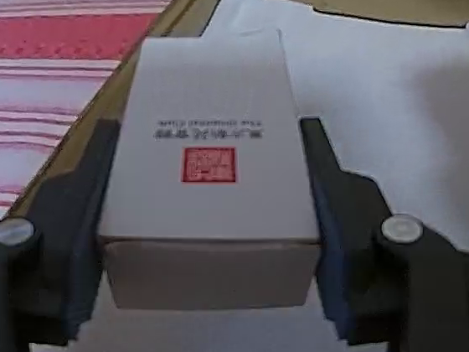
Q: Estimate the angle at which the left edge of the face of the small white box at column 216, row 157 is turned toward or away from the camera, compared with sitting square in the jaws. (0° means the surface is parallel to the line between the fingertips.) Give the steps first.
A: Normal (right, down, forward): [0.02, -0.70, -0.71]
Line between the fingertips: [1.00, -0.01, 0.07]
Result: away by 1°
